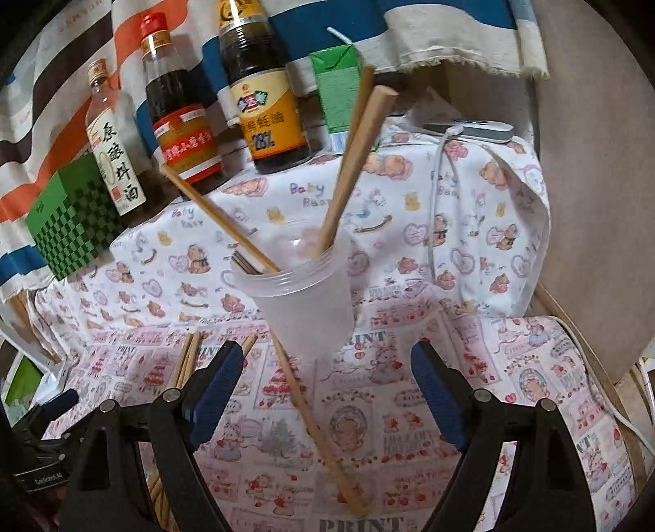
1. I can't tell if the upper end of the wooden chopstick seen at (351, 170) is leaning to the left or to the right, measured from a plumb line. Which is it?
to the right
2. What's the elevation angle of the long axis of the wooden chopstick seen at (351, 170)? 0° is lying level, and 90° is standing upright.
51 deg
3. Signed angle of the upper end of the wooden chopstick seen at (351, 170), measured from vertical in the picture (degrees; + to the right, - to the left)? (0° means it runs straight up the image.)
22
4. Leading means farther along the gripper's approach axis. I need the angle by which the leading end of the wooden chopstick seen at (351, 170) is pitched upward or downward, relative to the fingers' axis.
39 deg downward
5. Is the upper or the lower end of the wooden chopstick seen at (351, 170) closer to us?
the upper end
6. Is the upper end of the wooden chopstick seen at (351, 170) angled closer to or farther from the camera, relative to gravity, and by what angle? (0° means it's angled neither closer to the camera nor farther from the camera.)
32 deg closer to the camera
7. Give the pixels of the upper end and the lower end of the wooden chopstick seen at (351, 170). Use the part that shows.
(386, 86) and (317, 257)
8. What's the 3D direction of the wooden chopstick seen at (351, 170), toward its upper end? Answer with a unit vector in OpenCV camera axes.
[0.21, -0.44, -0.87]
